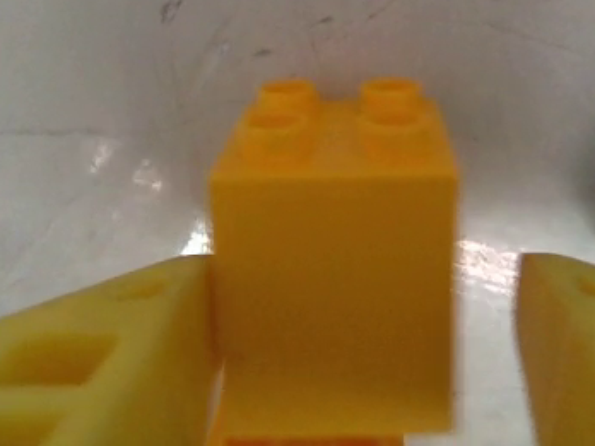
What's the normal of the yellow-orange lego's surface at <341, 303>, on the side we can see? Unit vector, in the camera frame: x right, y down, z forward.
[-0.08, 0.43, -0.90]
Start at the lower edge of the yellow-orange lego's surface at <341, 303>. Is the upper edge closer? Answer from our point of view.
Yes
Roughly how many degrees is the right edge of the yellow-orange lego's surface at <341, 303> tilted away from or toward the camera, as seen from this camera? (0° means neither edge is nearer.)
1 degree toward the camera
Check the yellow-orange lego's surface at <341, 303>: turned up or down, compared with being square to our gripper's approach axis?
Up
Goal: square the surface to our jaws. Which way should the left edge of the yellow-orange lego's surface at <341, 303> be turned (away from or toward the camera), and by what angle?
0 degrees
